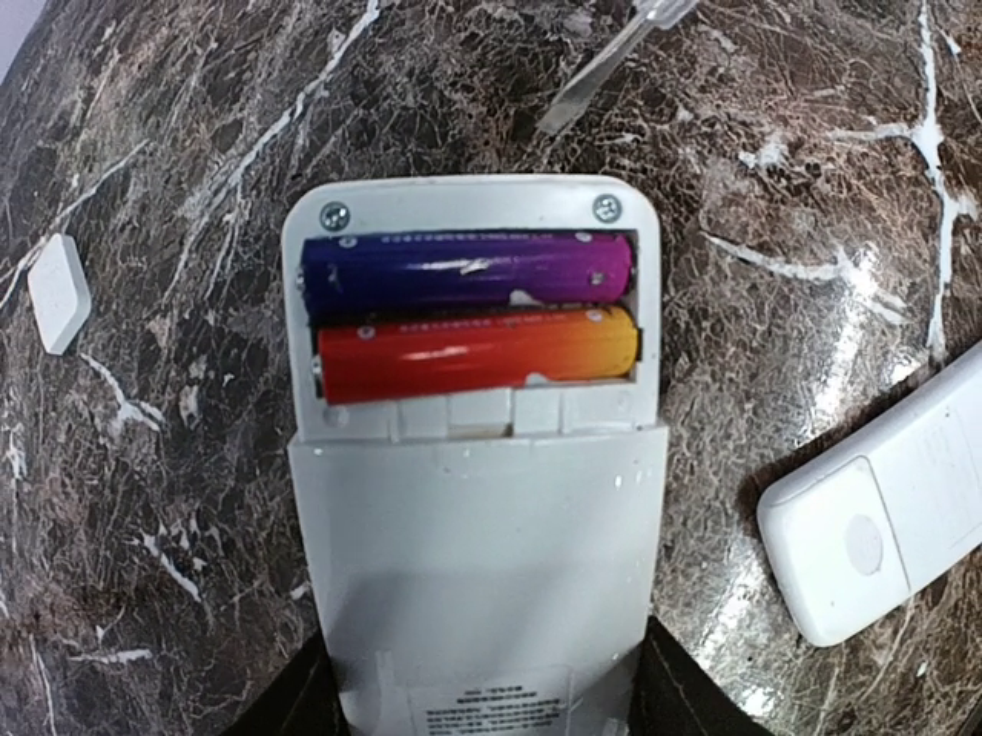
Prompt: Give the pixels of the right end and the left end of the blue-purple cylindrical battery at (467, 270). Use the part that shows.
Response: (633, 268) and (302, 278)

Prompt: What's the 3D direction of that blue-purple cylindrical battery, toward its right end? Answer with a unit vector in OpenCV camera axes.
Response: x=0.99, y=-0.05, z=0.12

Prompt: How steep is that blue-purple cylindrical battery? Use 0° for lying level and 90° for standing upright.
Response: 18 degrees

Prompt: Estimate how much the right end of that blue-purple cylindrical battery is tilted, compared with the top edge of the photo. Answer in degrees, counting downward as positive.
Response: -2

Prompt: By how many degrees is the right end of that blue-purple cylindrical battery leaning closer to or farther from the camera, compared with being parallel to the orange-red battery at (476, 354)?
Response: 1 degree closer

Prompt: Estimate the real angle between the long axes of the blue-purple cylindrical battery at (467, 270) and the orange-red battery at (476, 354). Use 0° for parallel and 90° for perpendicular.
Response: 3 degrees

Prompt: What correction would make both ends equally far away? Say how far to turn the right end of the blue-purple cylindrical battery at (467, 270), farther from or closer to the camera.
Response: turn it 5 degrees closer to the camera

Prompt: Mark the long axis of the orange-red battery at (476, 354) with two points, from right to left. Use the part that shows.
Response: (638, 338) and (315, 370)

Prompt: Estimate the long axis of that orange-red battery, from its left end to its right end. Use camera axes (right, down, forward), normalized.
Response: x=0.99, y=-0.10, z=0.13

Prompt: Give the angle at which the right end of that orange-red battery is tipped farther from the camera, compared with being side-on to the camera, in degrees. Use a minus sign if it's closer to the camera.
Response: 7

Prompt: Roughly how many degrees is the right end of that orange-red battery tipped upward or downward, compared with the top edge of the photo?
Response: 6 degrees up

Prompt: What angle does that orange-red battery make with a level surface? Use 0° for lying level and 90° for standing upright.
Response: 19 degrees

